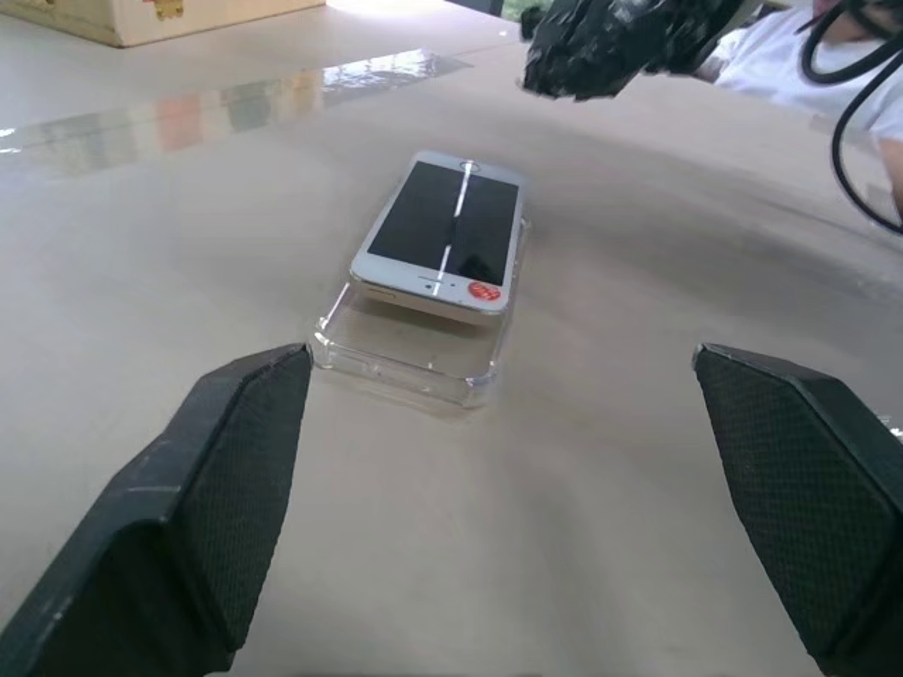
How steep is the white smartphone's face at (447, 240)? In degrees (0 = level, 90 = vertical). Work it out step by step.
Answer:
Normal (right, down, forward): (0.17, -0.75, -0.64)
Up: (0.18, -0.76, -0.63)
Result: 1°
